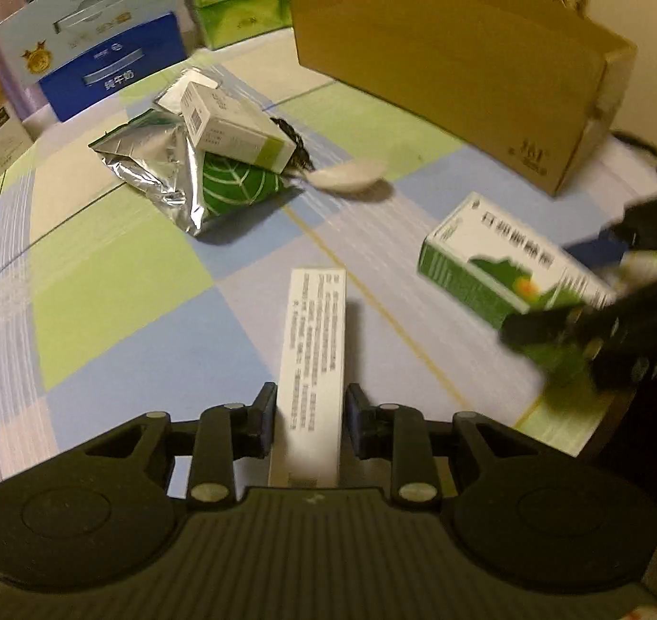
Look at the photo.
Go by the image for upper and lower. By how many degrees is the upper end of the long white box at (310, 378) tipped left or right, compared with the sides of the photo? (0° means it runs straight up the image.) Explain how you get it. Ends: upper (316, 267); lower (304, 488)
Result: 3 degrees right
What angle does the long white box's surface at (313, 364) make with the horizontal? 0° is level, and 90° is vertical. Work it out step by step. Normal (right, down, forward): [0.01, -0.50, -0.87]
Up: [-0.05, -0.47, -0.88]
Result: 4 degrees
